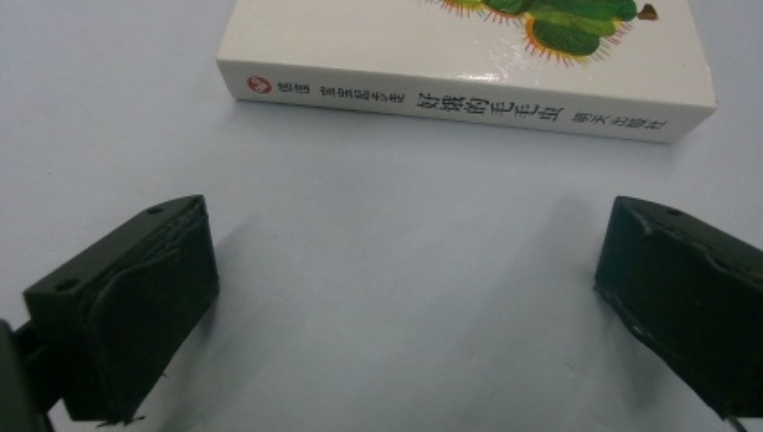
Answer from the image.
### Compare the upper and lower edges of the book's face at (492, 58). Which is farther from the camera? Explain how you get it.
Normal (right, down, forward): x=0.01, y=-0.37, z=-0.93
Result: upper

